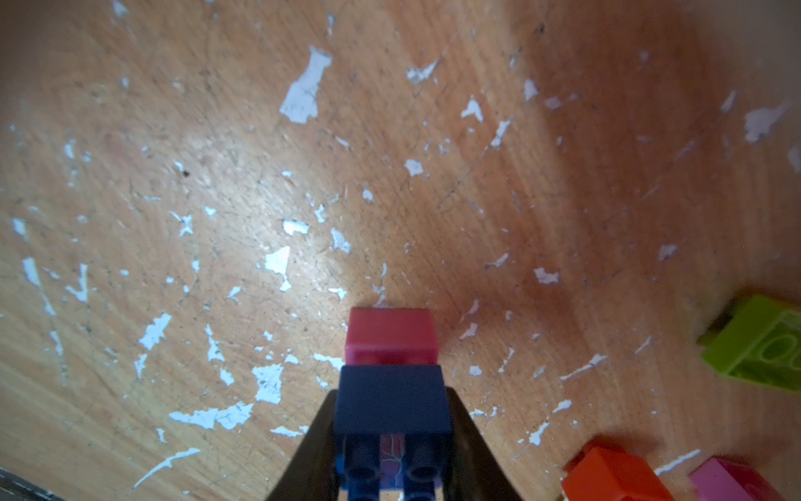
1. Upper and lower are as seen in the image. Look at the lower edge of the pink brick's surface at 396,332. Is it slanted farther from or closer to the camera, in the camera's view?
closer to the camera
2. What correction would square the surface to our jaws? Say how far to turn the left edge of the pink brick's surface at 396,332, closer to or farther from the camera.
turn it 3 degrees farther from the camera
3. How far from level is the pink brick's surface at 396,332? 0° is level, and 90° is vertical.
84 degrees
